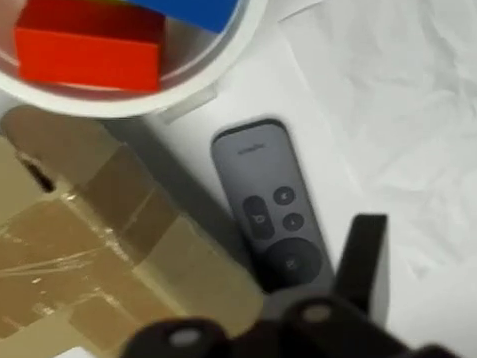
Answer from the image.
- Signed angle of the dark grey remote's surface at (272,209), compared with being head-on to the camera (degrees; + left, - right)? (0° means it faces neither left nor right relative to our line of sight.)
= -3
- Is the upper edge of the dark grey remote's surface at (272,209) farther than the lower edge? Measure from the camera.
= Nope
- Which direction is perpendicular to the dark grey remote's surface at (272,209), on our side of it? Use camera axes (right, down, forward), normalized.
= x=0.01, y=0.42, z=-0.91
